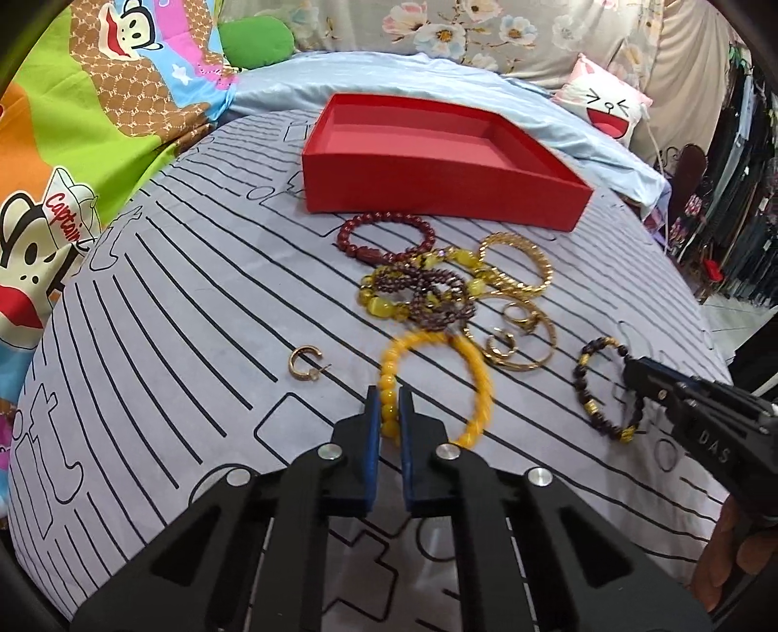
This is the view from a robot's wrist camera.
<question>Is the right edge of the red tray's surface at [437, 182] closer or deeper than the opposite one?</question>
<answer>Deeper</answer>
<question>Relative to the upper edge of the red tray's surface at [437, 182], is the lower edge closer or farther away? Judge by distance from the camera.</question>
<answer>Farther away</answer>
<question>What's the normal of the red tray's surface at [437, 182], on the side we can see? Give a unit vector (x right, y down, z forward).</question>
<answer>x=0.07, y=0.82, z=-0.56</answer>
